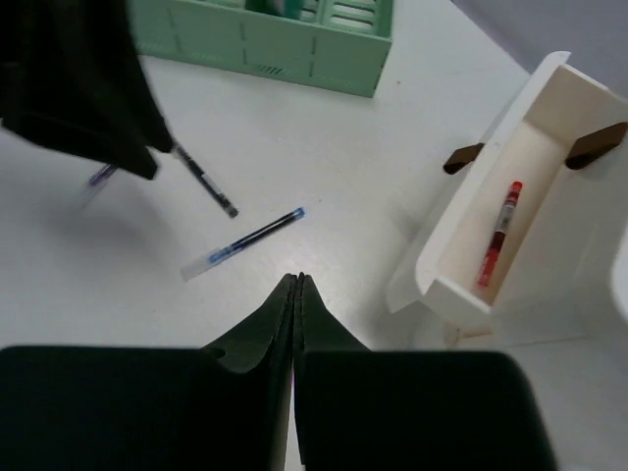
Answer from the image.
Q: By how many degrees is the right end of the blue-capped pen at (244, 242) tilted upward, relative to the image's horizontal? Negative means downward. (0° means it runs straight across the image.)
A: 28
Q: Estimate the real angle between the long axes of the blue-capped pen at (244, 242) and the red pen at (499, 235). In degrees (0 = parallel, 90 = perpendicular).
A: 32°.
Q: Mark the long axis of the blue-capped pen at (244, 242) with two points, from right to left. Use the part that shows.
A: (304, 211) and (181, 275)
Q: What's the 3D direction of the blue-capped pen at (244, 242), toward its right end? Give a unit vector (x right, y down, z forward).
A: [0.85, -0.46, 0.24]
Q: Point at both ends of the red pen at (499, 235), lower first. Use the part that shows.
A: (480, 288) and (517, 181)
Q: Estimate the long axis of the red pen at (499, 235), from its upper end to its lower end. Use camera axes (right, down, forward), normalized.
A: [-0.45, 0.83, -0.33]
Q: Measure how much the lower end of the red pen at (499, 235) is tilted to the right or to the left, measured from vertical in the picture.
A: To the left by 19°.
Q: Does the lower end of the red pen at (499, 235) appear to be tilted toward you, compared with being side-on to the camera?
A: Yes.
